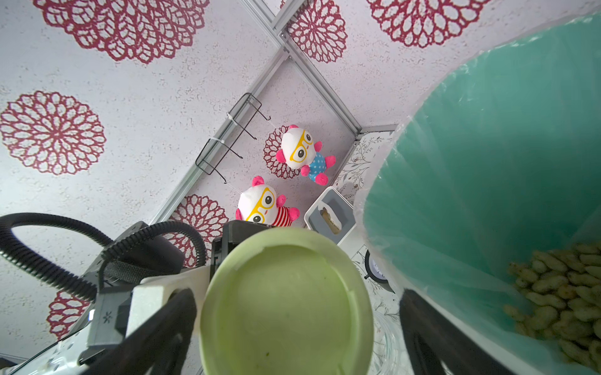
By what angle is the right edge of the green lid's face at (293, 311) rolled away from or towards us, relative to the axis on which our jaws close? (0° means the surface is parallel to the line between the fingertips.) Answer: 0°
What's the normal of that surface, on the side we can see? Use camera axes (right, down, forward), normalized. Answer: (0.02, -0.17, -0.98)
